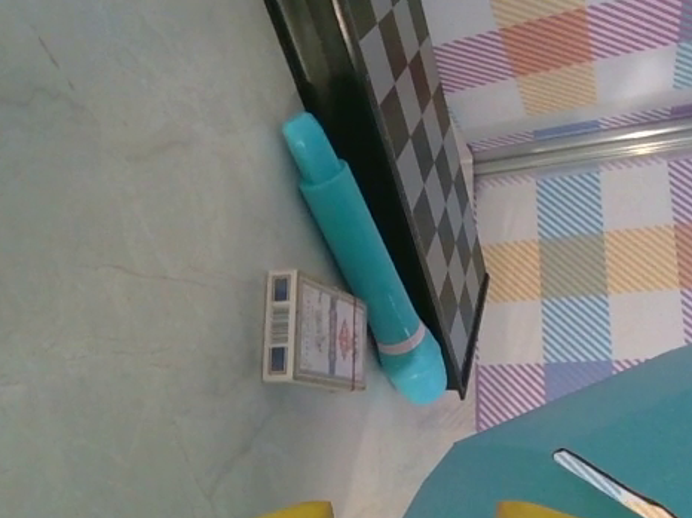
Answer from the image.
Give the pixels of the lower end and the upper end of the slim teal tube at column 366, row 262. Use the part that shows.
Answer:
column 433, row 401 and column 295, row 116
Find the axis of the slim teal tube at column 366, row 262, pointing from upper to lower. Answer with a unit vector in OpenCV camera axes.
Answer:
(0.39, 0.79, 0.48)
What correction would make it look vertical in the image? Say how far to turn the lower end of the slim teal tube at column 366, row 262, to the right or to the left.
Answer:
Turn it to the left by 26°
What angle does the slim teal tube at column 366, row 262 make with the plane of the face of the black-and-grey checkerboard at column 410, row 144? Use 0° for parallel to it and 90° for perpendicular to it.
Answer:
4°
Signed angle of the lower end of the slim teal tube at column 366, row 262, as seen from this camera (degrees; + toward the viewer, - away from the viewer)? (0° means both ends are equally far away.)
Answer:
-32
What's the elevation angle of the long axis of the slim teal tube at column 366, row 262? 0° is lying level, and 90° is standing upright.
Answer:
4°
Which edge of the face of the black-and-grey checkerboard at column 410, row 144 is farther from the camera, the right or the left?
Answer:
The right edge
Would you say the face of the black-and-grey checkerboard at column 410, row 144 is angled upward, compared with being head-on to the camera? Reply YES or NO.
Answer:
YES
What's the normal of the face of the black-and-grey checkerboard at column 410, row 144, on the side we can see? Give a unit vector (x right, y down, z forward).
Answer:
(0.89, -0.10, -0.44)
